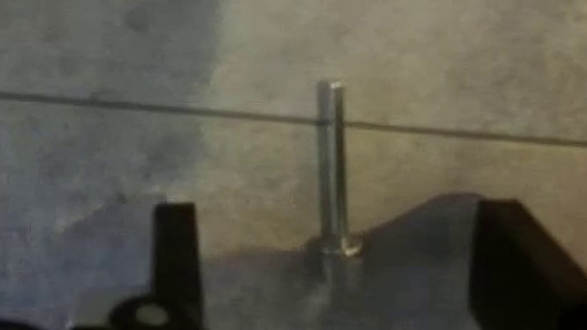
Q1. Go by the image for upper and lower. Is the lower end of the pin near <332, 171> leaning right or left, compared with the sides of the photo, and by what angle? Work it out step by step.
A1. Ends: lower <336, 262>; upper <329, 80>
Result: right by 2 deg

